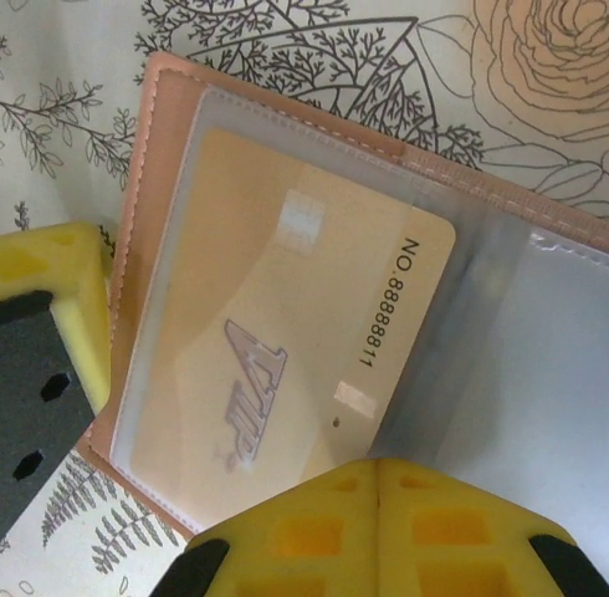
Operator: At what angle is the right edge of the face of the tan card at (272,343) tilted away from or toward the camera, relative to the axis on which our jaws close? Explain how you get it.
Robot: Normal (right, down, forward): (-0.50, 0.15, -0.85)
Line between the fingertips: (0.99, -0.02, -0.14)
Result: toward the camera by 23°
